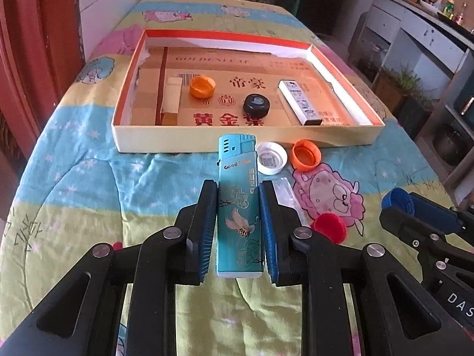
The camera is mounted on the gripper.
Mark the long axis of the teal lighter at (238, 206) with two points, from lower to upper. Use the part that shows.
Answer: (241, 277) and (236, 135)
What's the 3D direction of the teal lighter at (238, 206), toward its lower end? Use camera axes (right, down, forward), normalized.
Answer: [0.03, 0.89, -0.45]
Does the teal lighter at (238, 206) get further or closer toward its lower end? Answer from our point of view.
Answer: Closer
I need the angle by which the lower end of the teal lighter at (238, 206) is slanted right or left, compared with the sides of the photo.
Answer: 2 deg right
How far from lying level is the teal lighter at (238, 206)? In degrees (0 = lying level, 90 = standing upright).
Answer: 8 deg
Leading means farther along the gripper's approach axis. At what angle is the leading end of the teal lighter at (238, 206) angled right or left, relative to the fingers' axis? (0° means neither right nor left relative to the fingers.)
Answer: 2 deg left
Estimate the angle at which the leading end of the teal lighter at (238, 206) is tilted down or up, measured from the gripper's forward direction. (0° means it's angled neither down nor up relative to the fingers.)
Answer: 35 deg up
